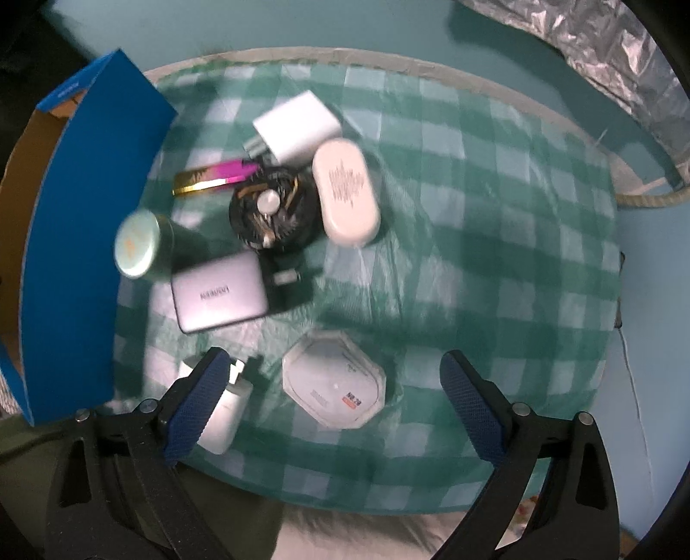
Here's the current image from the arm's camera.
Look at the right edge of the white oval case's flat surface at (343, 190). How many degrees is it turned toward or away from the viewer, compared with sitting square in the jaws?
Toward by 2 degrees
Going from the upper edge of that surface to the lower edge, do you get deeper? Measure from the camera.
No
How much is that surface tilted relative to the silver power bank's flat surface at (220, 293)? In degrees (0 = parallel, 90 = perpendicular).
2 degrees
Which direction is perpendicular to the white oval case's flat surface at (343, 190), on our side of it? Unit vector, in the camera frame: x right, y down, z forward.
(0.01, -0.08, -1.00)
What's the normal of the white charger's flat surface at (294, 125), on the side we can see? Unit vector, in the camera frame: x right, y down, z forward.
(-0.01, -0.07, -1.00)
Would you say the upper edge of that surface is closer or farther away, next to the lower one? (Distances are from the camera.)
Farther away
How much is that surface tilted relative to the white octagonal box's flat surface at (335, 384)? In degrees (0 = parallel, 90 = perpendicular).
0 degrees
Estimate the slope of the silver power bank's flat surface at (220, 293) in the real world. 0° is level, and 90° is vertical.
0 degrees
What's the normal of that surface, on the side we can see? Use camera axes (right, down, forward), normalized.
(-0.02, -0.07, -1.00)
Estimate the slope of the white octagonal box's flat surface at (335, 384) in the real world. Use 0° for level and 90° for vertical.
0 degrees
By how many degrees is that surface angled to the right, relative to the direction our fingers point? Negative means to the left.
-4
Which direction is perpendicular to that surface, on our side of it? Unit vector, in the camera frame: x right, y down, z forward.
(-0.02, -0.07, -1.00)
